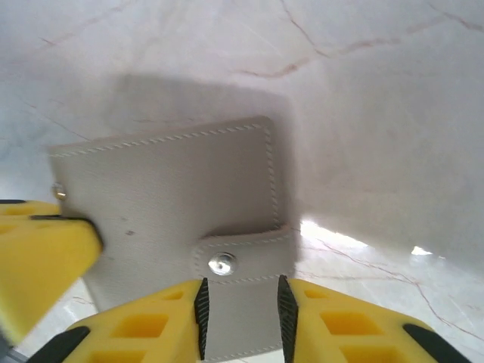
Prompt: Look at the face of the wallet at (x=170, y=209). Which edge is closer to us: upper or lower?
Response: Upper

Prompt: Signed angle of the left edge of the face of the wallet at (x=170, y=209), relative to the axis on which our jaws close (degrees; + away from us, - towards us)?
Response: -3

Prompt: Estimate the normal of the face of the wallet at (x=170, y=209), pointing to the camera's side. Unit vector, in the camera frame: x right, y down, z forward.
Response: [0.05, 0.25, -0.97]

